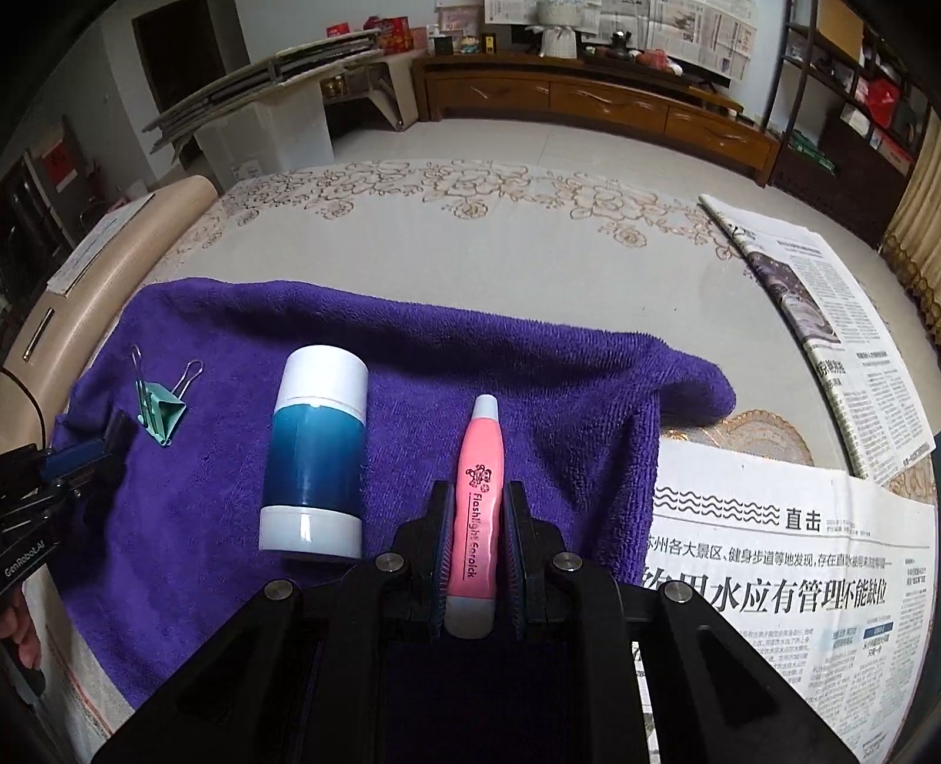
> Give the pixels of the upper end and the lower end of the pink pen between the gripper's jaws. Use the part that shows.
column 483, row 394 and column 471, row 638
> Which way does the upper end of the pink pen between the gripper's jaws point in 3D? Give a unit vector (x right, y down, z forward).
(0.06, -0.83, 0.56)
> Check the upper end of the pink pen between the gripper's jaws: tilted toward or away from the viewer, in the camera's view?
away
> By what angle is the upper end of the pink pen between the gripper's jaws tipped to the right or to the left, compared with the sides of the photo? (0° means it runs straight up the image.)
3° right
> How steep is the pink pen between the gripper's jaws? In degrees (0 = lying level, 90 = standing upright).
0°
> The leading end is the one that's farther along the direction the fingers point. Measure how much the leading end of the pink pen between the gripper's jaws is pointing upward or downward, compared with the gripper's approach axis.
44° up
